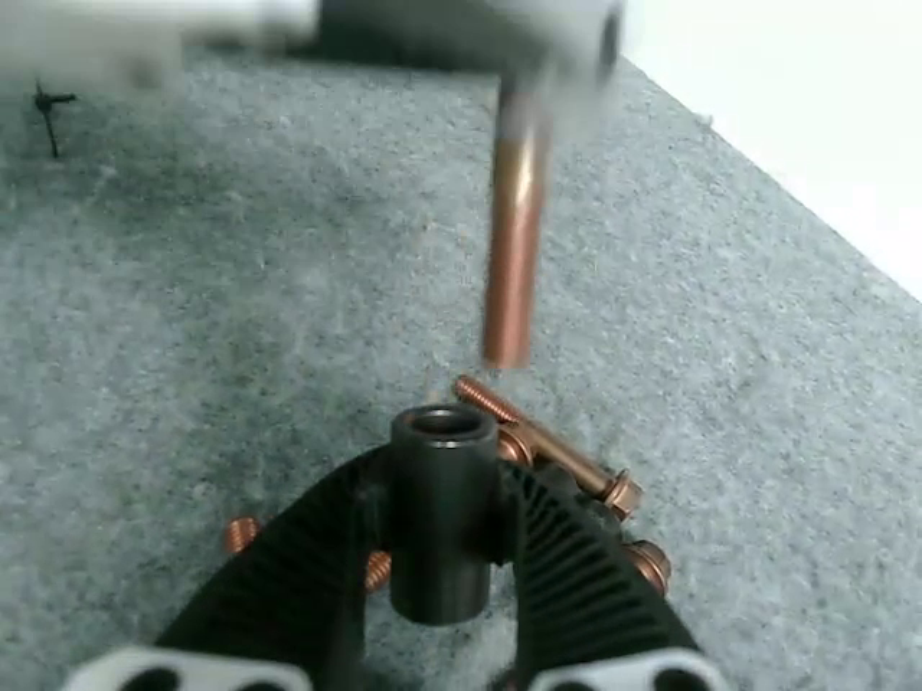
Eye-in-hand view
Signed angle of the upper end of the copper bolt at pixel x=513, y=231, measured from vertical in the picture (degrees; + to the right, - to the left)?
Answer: 4
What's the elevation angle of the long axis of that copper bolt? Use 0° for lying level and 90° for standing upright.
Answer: 47°
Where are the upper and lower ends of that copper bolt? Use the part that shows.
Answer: x=524, y=83 and x=504, y=367
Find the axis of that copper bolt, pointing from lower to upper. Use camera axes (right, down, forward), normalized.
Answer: [0.06, -0.98, -0.16]
